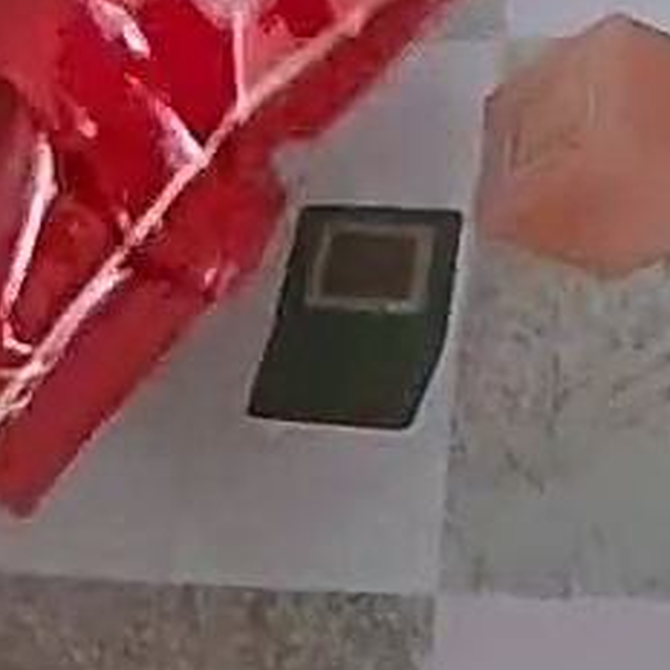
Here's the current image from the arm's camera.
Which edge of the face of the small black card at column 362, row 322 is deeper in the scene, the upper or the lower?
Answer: Upper
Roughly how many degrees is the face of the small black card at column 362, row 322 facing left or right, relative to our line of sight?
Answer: 23° left
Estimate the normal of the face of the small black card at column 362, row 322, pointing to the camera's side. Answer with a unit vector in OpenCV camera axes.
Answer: (-0.37, -0.40, -0.84)
